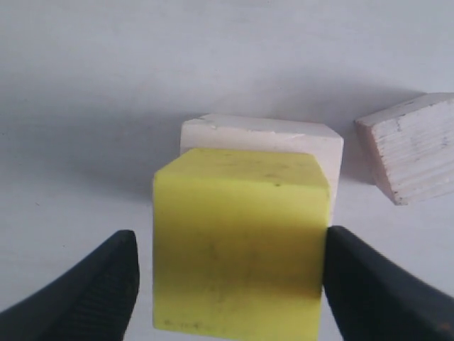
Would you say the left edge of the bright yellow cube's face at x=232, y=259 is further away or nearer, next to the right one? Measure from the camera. further away
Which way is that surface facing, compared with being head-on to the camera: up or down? down
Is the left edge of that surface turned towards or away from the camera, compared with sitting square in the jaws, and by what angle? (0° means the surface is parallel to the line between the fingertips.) away from the camera by 10°
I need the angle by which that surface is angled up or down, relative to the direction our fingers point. up by 12°
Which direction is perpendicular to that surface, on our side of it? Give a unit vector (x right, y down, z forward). [-0.16, 0.18, -0.97]
